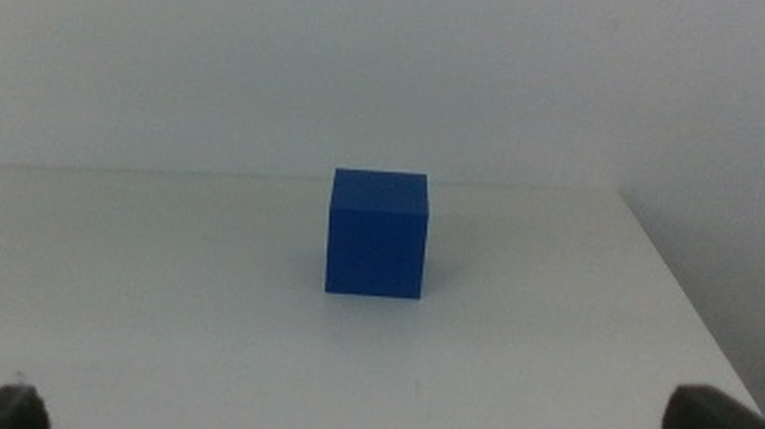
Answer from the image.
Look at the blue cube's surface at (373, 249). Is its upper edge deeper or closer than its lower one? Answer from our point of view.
Closer
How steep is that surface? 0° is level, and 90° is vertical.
81 deg
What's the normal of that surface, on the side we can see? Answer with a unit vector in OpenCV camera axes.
(0.00, 0.57, -0.82)
